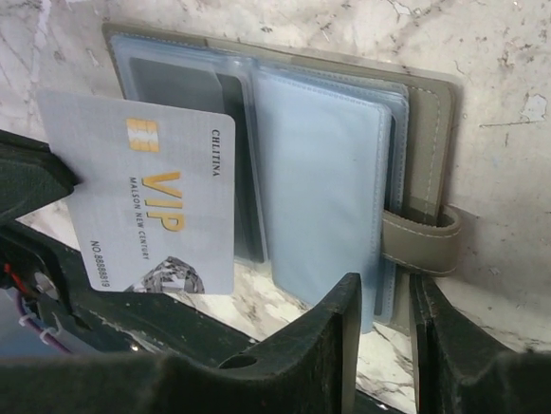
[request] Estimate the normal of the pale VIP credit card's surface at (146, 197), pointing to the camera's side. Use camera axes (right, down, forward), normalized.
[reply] [0.03, 0.54, -0.84]
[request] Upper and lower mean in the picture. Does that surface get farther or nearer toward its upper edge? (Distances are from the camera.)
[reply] Nearer.
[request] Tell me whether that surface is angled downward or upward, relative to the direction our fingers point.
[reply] Up.
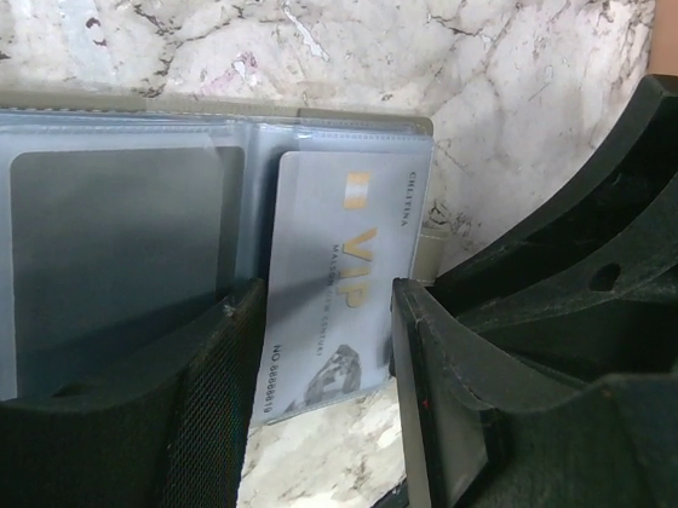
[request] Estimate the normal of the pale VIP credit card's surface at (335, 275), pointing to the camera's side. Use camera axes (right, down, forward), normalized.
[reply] [0.58, 0.34, -0.74]
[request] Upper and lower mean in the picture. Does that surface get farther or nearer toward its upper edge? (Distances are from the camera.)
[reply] Nearer.
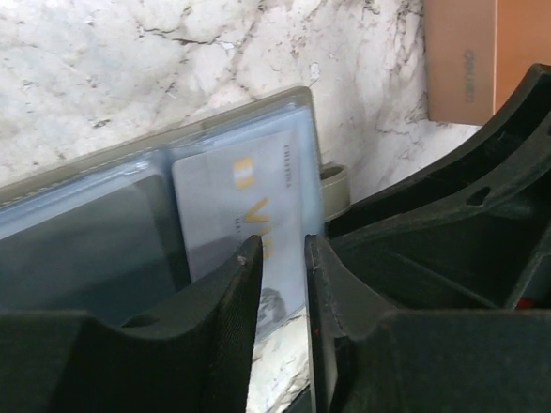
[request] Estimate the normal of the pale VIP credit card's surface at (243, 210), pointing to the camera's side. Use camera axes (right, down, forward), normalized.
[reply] [0.68, 0.23, -0.70]
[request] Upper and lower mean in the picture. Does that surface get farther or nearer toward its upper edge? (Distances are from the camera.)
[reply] Nearer.
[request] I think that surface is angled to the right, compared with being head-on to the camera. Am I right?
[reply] Yes.
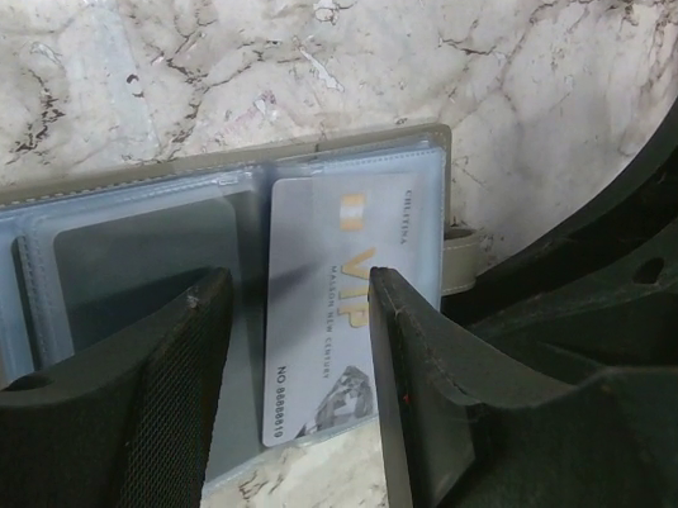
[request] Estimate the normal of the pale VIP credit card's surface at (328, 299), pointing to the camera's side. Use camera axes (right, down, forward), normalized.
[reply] [0.56, 0.28, -0.78]
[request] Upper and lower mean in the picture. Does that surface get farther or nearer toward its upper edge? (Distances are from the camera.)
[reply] Nearer.
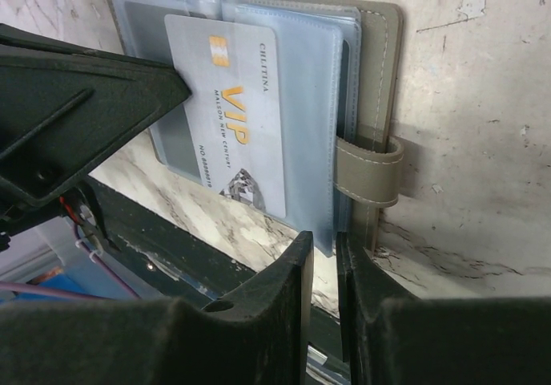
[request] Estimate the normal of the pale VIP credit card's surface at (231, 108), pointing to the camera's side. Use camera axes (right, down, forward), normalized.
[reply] [-0.63, 0.45, -0.63]
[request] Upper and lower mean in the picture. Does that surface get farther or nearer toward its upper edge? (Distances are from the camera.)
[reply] Nearer.
